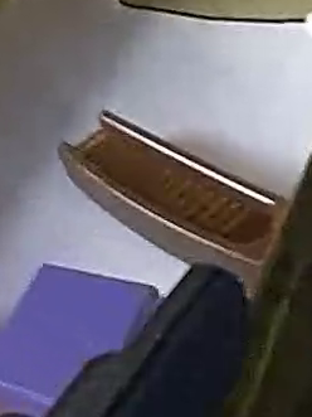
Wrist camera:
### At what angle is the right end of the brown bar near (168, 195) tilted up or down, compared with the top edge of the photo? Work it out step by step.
Ends: right (272, 250); left (67, 136)
Result: Down by 29°.

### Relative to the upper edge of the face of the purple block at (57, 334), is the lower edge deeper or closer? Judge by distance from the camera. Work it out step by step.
Normal (right, down, forward): x=-0.28, y=-0.73, z=-0.62
Result: Closer.

